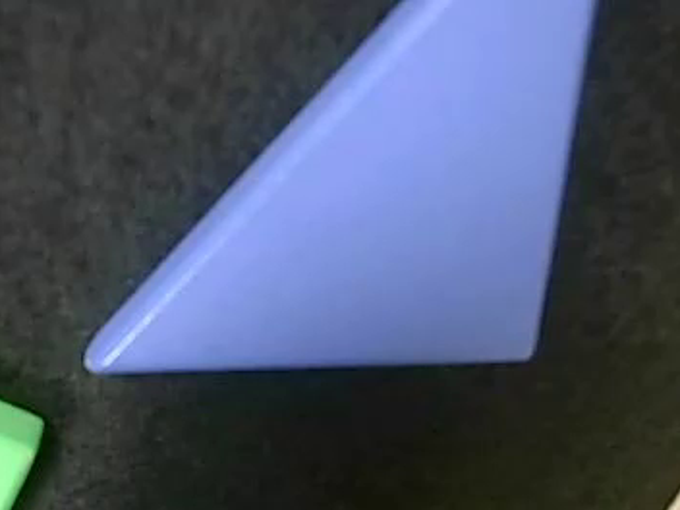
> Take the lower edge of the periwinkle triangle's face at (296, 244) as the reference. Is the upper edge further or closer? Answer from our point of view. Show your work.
Normal (right, down, forward): [0.09, 0.36, -0.93]
Result: closer
